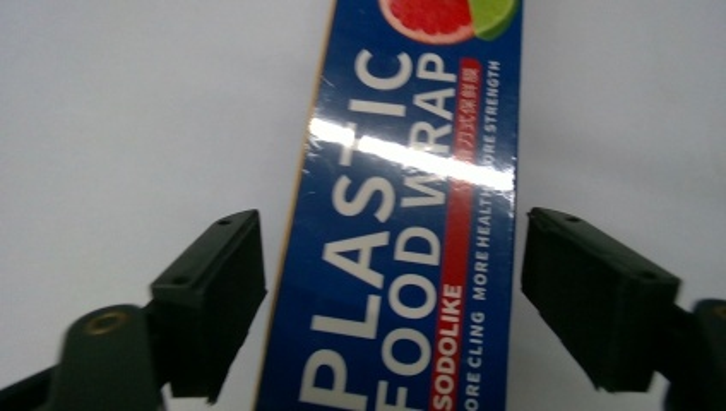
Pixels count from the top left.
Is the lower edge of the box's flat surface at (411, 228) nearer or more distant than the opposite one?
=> Nearer
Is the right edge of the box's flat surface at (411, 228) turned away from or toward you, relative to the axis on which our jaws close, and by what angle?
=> 4° toward
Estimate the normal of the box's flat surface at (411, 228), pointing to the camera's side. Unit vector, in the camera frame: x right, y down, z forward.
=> [-0.06, -0.27, -0.96]
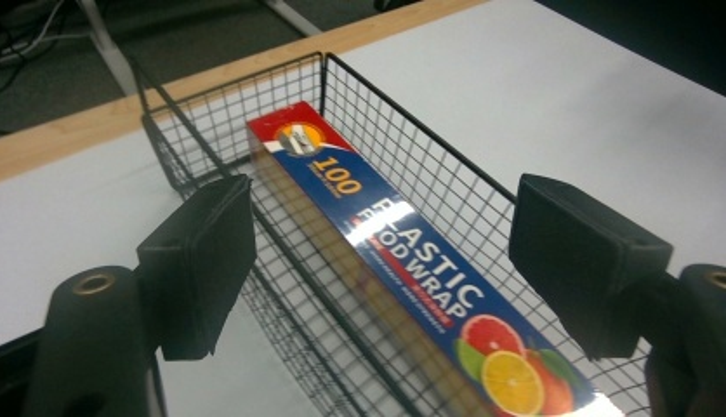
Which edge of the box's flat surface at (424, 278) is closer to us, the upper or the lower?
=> Lower
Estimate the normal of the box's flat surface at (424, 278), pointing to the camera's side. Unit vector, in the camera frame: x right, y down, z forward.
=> [0.10, -0.59, -0.80]
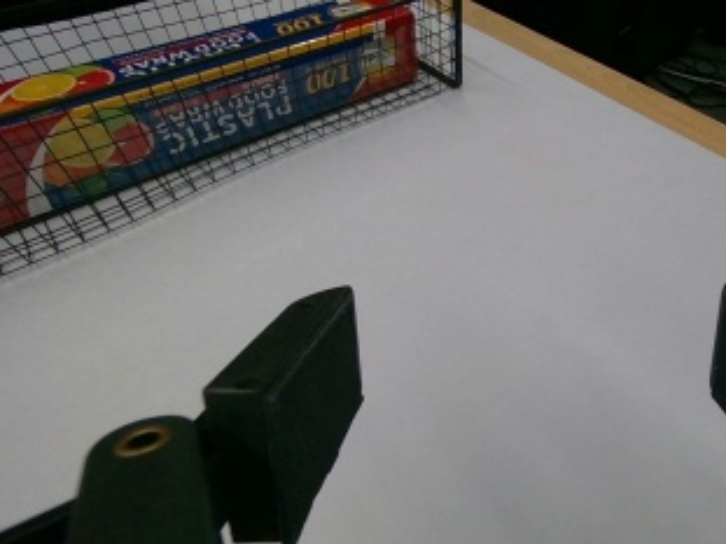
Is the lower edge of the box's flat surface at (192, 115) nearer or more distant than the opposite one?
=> More distant
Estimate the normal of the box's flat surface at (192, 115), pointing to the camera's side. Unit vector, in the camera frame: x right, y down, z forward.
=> [0.51, 0.53, -0.68]
